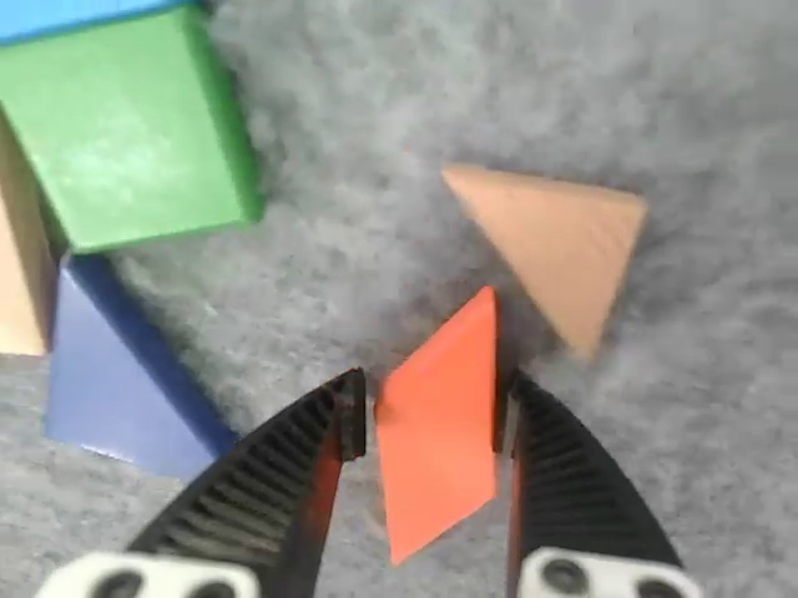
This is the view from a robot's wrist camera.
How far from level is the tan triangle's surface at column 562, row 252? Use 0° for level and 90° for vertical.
1 degree.
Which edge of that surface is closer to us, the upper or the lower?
Upper.
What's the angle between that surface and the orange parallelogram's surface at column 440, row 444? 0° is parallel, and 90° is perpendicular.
2 degrees.
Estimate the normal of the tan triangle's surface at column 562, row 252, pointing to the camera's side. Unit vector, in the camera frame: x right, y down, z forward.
[-0.08, 0.48, -0.87]
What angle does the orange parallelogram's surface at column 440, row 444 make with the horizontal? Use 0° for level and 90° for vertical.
2 degrees.
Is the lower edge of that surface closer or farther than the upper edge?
Farther.
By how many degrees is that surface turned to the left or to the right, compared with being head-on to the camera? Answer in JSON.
{"direction": "left", "degrees": 3}
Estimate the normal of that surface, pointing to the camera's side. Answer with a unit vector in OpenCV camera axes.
[-0.09, 0.45, -0.89]
